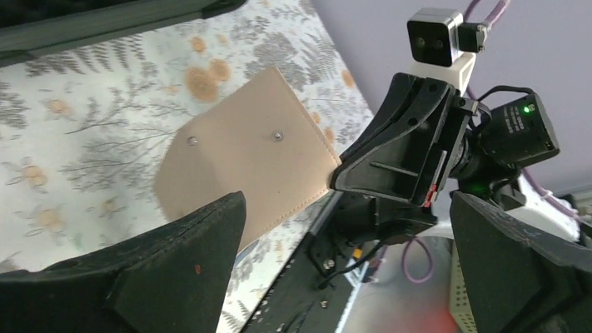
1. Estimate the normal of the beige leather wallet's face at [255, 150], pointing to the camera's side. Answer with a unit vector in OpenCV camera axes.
(-0.33, -0.19, -0.93)
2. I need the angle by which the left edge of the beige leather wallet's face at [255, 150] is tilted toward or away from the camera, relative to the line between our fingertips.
away from the camera by 10°
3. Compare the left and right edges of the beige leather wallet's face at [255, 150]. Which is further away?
the left edge
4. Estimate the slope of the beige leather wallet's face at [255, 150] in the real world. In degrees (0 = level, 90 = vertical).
66°
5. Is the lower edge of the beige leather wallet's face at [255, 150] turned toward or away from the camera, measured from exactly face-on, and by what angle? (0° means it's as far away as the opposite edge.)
toward the camera by 15°
